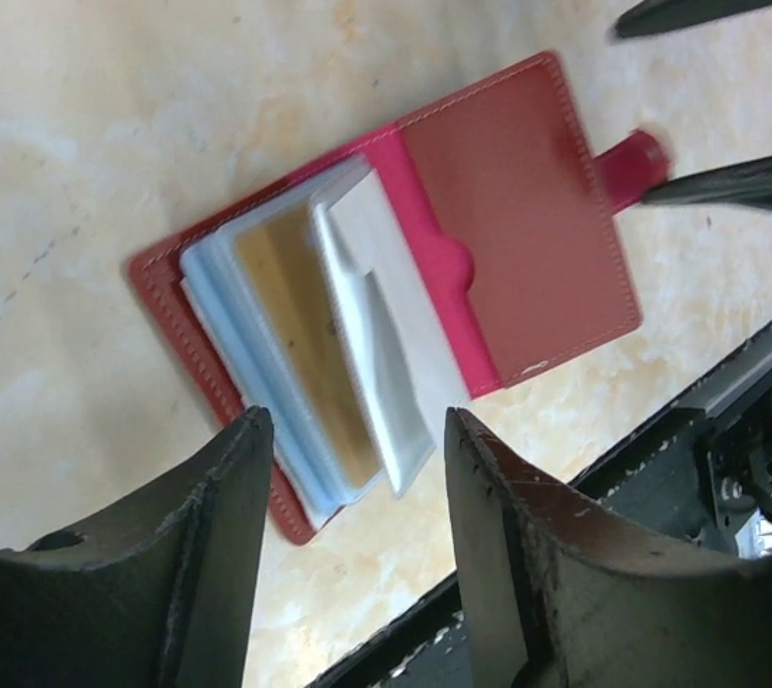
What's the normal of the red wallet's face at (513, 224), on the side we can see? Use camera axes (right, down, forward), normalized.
(0.05, 0.30, -0.95)
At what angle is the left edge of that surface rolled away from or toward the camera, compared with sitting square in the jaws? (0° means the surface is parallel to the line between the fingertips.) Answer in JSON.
{"direction": "none", "degrees": 0}
